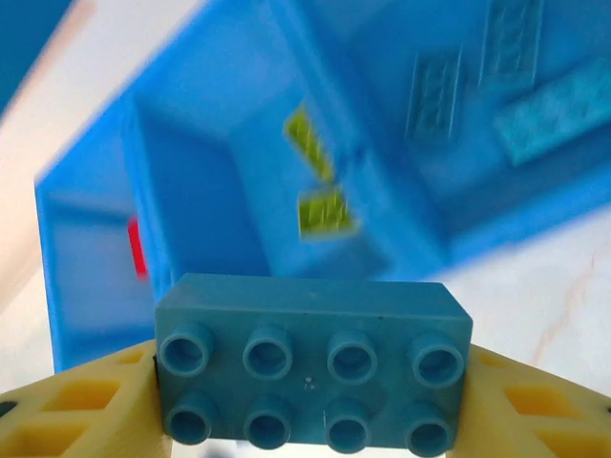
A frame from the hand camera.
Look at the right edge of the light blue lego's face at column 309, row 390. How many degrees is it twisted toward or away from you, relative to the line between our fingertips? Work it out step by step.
Normal (right, down, forward): x=-0.04, y=0.25, z=-0.97
Line between the fingertips: x=1.00, y=0.01, z=0.00
Result: 2° toward
